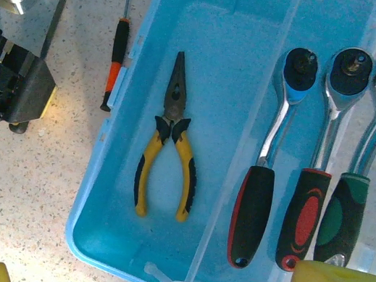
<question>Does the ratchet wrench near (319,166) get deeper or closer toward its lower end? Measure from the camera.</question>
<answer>closer</answer>
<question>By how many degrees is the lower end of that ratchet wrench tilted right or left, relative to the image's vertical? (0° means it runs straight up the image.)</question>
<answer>left by 18 deg</answer>
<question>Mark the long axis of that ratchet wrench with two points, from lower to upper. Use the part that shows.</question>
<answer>(286,270) and (356,48)</answer>
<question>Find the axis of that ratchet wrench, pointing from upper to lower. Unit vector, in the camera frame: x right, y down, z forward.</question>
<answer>x=-0.32, y=0.92, z=-0.21</answer>
